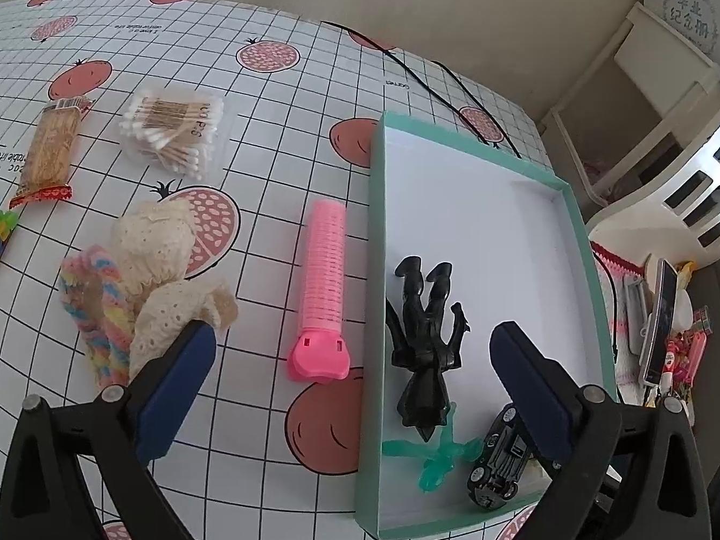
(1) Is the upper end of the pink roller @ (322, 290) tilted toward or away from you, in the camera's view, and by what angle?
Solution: away by 25°
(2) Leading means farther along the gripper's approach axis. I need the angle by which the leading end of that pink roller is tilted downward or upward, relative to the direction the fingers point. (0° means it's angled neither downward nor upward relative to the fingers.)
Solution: up by 41°
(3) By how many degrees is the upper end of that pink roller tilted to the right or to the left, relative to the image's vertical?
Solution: right by 3°
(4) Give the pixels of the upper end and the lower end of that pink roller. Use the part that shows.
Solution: (328, 199) and (317, 381)
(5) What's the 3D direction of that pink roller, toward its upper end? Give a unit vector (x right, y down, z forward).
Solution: [0.00, -0.89, 0.46]
